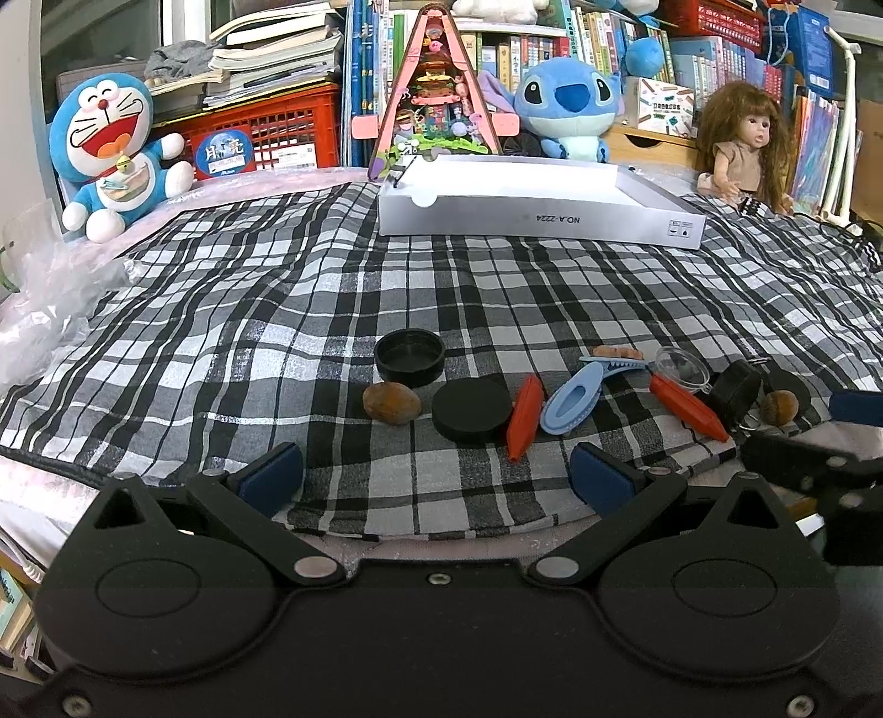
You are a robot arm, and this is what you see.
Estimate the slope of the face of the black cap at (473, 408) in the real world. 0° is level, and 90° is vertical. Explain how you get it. Normal (right, down, forward): x=-0.05, y=-0.80, z=-0.60
Up: x=0.00, y=-0.77, z=-0.63
Result: 4°
